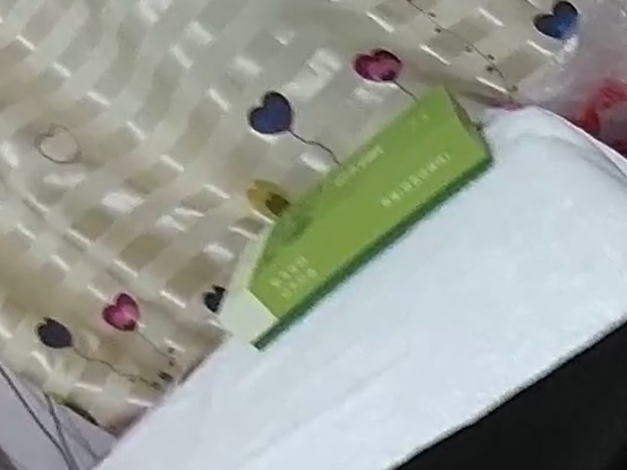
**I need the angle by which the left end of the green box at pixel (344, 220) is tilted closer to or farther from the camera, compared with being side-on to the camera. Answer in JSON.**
{"direction": "farther", "degrees": 12}

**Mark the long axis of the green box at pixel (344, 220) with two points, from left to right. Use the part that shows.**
(226, 330) and (468, 117)

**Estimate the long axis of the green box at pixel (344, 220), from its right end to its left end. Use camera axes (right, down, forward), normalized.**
[-0.73, 0.64, 0.23]

